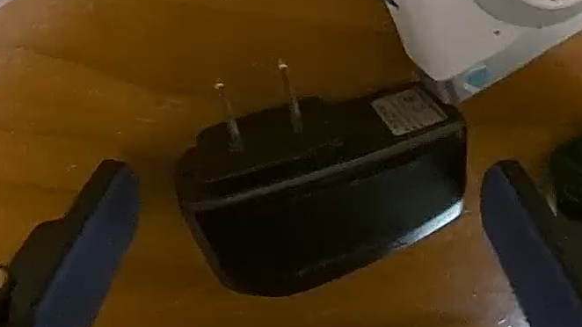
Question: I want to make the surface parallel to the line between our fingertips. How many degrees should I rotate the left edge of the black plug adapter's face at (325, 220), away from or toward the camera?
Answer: turn it 14° away from the camera

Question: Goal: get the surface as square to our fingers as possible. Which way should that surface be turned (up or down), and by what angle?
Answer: turn it 1° up

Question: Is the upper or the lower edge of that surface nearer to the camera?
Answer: upper

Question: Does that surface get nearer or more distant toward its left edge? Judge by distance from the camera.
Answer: nearer

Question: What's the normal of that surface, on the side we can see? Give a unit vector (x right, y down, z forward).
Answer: x=0.24, y=0.50, z=-0.83

